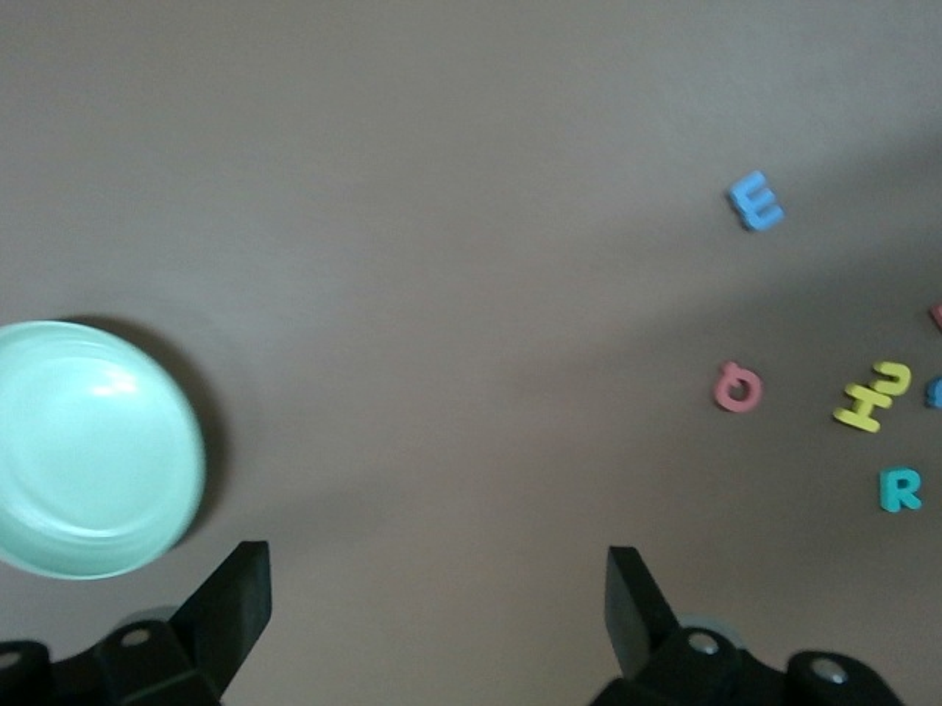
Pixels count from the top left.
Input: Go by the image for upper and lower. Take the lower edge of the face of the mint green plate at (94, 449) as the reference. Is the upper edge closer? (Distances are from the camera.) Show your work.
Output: Normal (right, down, forward): (-0.04, 0.16, -0.99)
Result: Yes.
